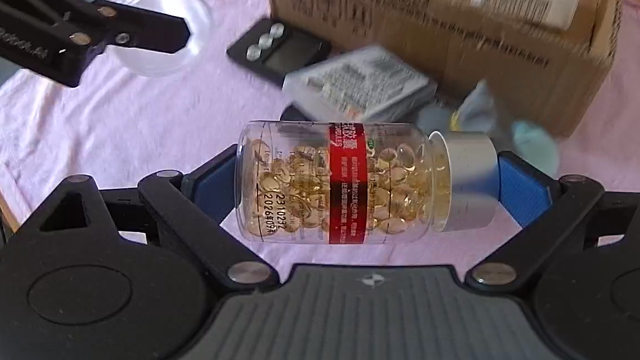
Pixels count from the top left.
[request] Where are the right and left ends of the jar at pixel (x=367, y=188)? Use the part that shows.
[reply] (x=498, y=184) and (x=235, y=184)
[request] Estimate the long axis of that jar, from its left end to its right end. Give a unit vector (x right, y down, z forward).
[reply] (0.99, 0.02, 0.13)
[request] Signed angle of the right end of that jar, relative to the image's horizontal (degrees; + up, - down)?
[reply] 0
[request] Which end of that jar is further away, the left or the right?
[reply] right
